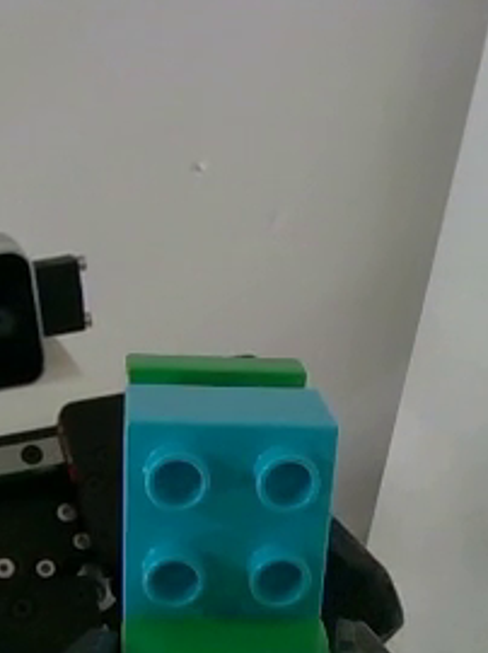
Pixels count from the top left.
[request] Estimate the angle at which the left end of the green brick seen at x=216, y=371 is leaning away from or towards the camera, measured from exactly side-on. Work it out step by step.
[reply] Ends: left x=126, y=370; right x=305, y=373
Axis, right to left (right, down, forward): (-1.00, -0.02, -0.02)
Result: 0°
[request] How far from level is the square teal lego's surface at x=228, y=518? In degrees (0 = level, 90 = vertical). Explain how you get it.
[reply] Normal (right, down, forward): (0.03, 0.14, -0.99)
Up: (-0.97, -0.17, -0.15)
Result: 84°
